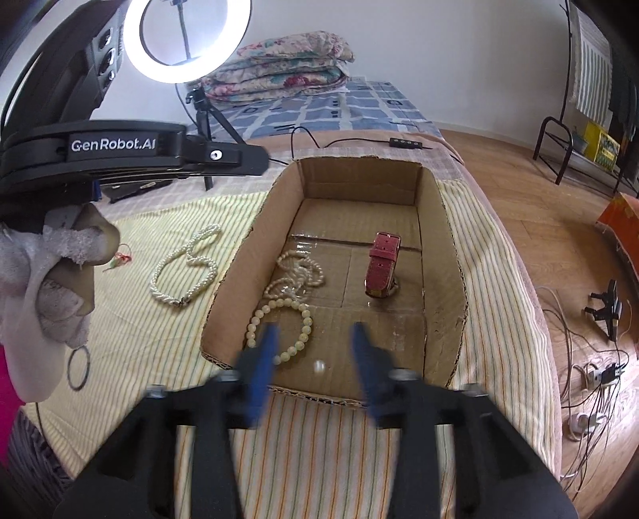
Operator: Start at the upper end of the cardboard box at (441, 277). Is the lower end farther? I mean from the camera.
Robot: No
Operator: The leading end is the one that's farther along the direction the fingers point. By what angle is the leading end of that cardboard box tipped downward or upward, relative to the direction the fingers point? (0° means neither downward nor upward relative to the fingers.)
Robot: 40 degrees up
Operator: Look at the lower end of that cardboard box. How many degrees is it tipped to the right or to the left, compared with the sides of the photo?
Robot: 6 degrees right
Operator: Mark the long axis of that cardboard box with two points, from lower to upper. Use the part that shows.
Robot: (443, 386) and (422, 169)
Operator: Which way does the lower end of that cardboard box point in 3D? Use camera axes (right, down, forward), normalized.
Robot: x=-0.20, y=0.78, z=-0.59
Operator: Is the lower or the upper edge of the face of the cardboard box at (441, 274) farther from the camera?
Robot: Upper
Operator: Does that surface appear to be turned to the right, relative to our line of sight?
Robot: No
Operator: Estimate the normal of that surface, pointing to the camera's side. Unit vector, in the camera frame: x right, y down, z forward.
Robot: x=-0.98, y=-0.20, z=0.03
